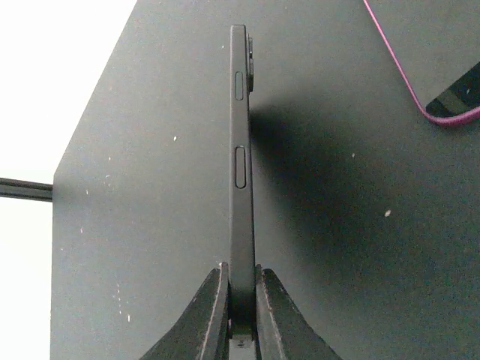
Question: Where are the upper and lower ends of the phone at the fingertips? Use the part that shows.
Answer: <237, 25> and <243, 346>

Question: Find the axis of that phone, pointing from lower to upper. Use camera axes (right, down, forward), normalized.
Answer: (-0.02, -0.89, 0.45)

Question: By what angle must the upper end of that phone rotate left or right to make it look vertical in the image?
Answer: turn it right by 1°

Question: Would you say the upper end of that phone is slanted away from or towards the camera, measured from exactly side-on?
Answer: away from the camera

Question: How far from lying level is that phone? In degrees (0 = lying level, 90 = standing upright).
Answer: 9°

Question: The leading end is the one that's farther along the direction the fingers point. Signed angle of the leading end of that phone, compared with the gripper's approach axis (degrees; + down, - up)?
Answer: -38

